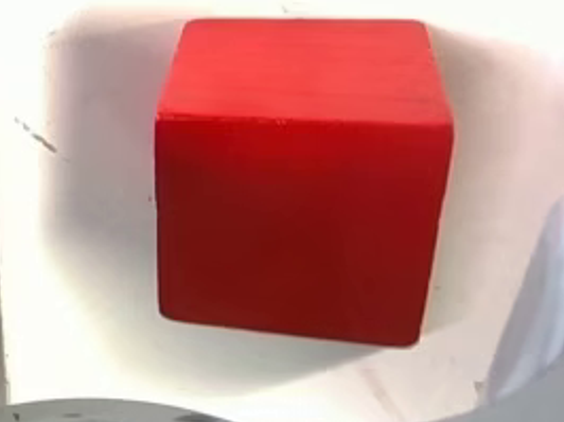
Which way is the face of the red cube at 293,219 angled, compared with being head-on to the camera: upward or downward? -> down
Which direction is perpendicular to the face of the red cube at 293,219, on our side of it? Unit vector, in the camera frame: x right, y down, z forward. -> (-0.03, 0.53, -0.85)
